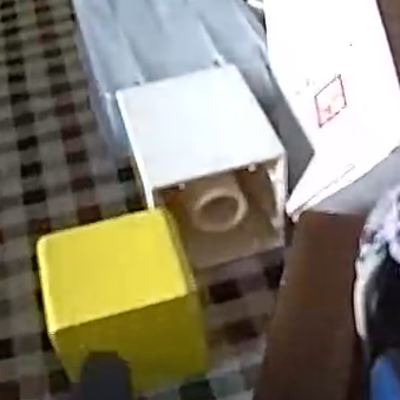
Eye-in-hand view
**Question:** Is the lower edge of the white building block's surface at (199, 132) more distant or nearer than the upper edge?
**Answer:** Nearer

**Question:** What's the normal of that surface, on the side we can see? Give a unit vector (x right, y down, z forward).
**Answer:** x=-0.08, y=-0.70, z=-0.71

